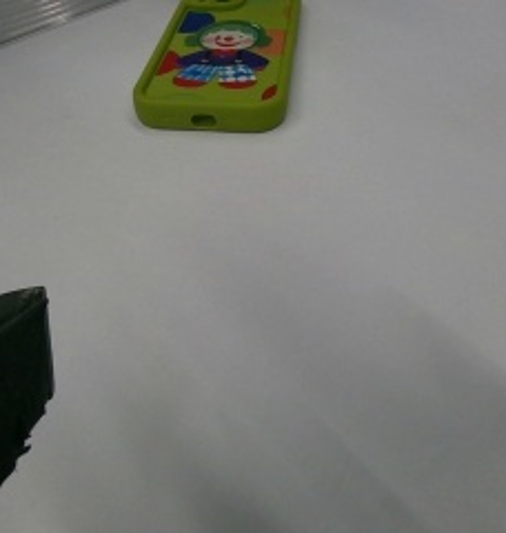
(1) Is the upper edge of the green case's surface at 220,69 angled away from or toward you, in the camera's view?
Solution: away
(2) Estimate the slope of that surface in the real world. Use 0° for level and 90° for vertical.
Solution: 1°
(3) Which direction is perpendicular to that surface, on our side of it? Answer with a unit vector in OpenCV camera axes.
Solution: [-0.03, -0.64, -0.76]
